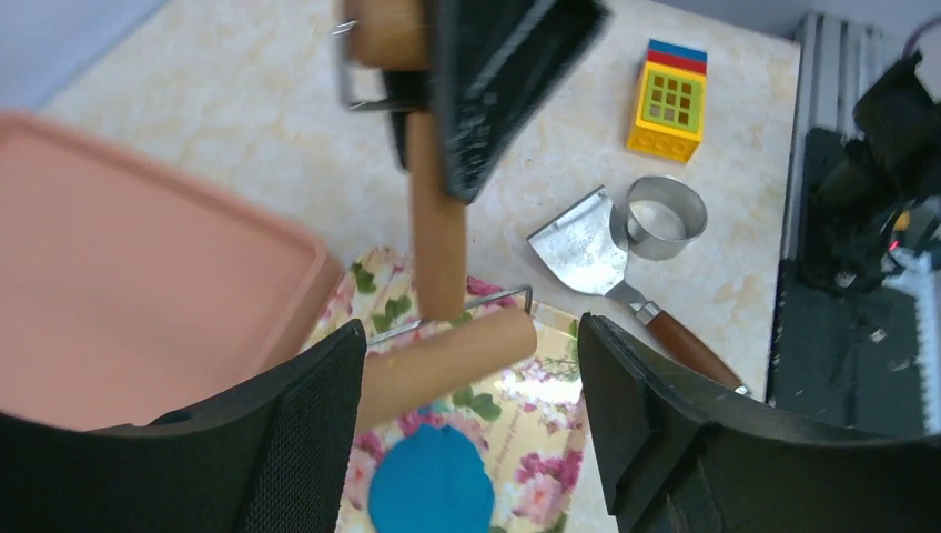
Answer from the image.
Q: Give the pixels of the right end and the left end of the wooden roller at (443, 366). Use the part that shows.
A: (535, 327) and (346, 407)
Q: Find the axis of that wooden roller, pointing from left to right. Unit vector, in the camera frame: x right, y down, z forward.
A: [0.91, -0.34, 0.24]
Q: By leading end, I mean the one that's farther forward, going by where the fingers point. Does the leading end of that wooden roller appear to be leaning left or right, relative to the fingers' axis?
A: right
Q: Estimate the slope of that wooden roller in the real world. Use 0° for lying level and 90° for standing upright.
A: 1 degree
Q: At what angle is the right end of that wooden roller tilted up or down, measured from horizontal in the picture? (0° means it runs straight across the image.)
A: 23 degrees up
